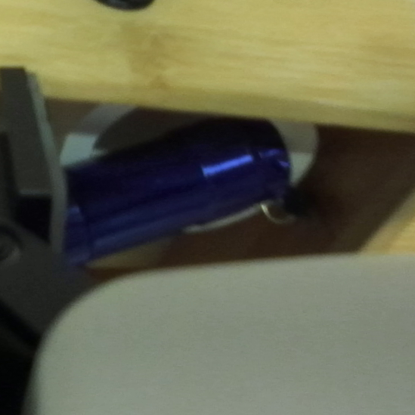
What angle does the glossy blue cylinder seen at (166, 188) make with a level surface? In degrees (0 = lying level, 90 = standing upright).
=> 16 degrees
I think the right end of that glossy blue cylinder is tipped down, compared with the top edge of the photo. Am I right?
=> no
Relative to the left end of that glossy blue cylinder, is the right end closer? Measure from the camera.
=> no
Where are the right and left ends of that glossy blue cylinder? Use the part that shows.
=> (284, 146) and (55, 228)
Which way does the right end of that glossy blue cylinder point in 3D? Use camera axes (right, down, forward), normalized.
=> [0.87, -0.35, 0.34]
